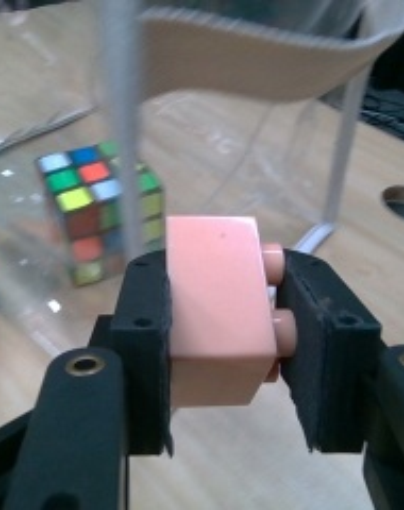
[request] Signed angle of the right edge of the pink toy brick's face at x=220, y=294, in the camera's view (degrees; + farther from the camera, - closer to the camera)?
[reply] 7
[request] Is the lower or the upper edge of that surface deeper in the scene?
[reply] upper
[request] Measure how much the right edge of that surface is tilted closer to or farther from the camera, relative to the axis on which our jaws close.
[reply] 2 degrees farther
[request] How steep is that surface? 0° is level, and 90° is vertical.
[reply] 11 degrees
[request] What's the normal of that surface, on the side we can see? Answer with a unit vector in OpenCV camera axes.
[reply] (0.08, -0.58, -0.81)
